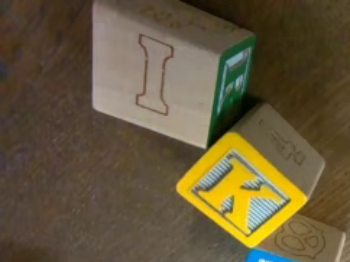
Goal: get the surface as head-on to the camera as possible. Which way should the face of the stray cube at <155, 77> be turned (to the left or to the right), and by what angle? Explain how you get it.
Normal (right, down, forward): x=-0.41, y=0.37, z=-0.83
Result: Turn it to the right by 27 degrees

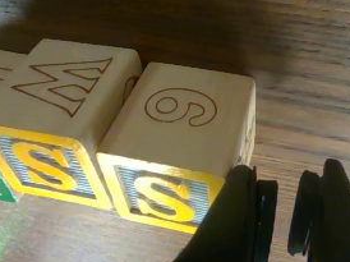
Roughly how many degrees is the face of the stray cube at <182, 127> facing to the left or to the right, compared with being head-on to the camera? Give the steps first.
Normal (right, down, forward): x=-0.11, y=-0.58, z=-0.80
Result: To the left by 7 degrees

